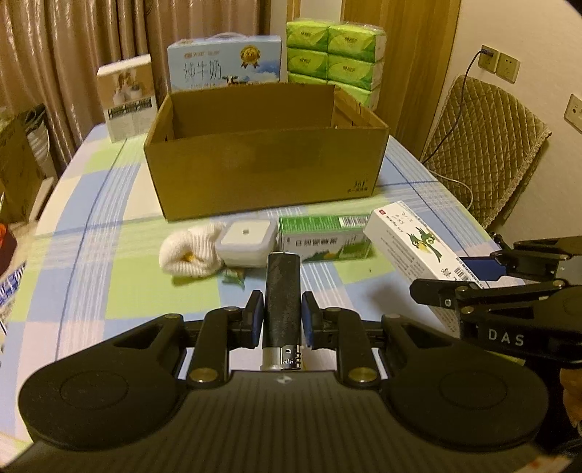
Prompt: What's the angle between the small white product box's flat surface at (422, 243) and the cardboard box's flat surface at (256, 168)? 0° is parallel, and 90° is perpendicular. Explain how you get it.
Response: Normal (right, down, forward): x=0.14, y=-0.67, z=-0.73
Other normal: x=0.24, y=0.74, z=-0.63
Result: 90°

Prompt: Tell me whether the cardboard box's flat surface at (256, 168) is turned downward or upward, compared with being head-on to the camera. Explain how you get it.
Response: Normal (right, down, forward): x=0.24, y=0.74, z=-0.63
Result: down

